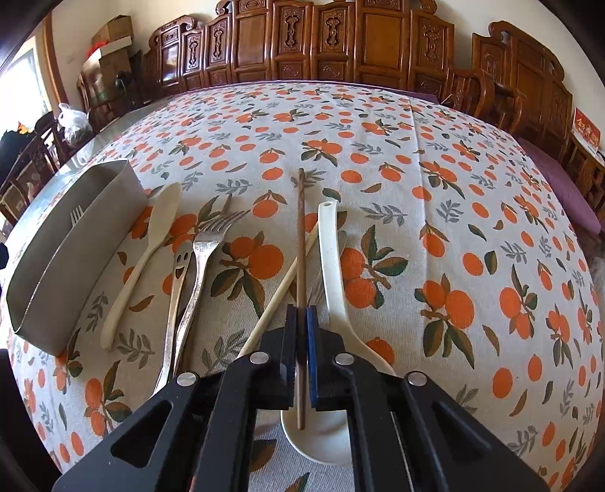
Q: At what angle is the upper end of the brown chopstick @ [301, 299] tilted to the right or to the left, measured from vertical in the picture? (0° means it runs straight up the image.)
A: 0°
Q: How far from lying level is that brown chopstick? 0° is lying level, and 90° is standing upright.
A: 5°
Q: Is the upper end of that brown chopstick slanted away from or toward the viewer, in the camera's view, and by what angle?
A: 43° away
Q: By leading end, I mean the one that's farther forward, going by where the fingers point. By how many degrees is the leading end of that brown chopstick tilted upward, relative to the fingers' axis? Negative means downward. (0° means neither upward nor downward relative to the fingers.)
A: 34
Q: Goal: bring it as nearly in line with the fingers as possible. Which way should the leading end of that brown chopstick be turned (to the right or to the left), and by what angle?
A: 0°
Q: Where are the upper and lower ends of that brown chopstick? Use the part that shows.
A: [300, 168] and [302, 430]
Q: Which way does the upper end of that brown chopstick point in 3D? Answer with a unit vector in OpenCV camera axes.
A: (-0.01, -0.73, 0.69)
